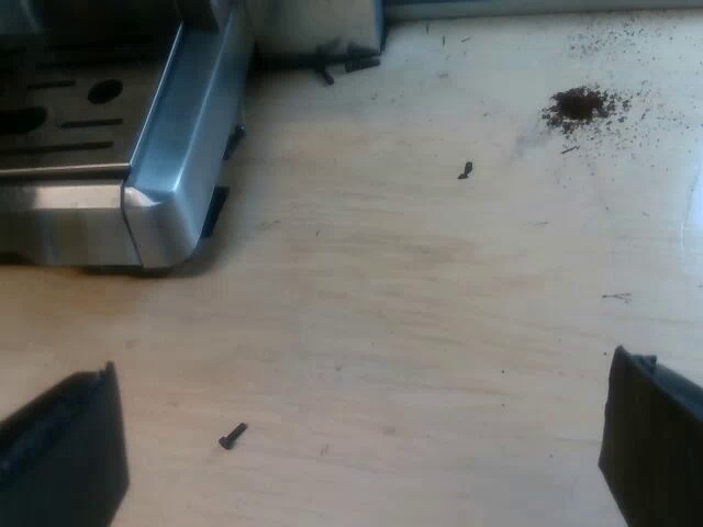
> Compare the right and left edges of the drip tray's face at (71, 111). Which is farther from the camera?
left
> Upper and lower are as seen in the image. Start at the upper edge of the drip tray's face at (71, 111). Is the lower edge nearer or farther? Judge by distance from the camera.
nearer
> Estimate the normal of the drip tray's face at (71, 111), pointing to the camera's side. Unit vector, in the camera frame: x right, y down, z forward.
[-0.17, -0.58, -0.80]
